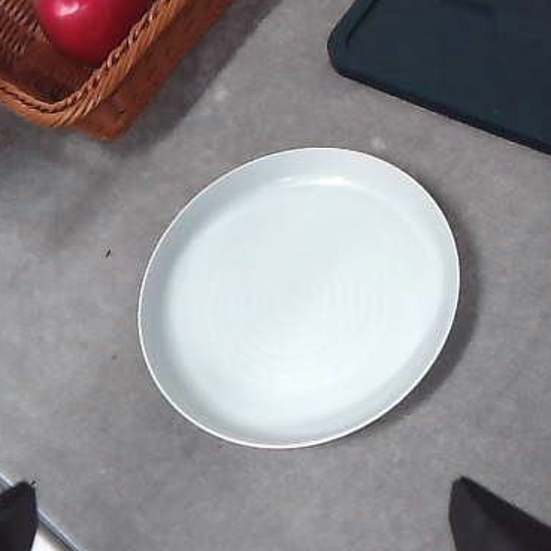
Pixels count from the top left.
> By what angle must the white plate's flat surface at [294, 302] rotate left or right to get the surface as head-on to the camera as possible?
Turn it 16 degrees right
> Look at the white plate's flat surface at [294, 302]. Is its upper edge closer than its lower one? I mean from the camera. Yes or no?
No
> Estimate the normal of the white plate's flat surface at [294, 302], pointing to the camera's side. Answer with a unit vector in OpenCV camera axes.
x=-0.27, y=-0.44, z=-0.86
